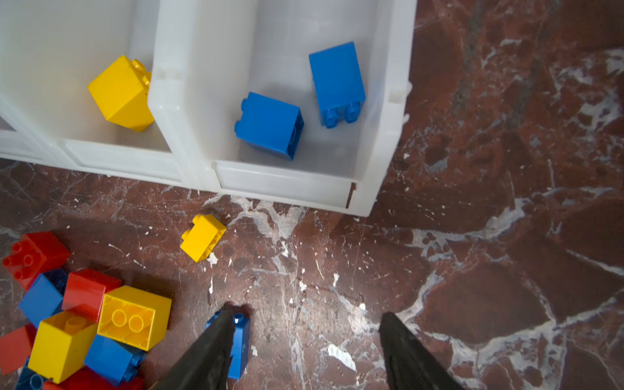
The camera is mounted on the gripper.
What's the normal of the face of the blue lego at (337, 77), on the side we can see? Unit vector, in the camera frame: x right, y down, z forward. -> x=-0.08, y=-0.02, z=-1.00
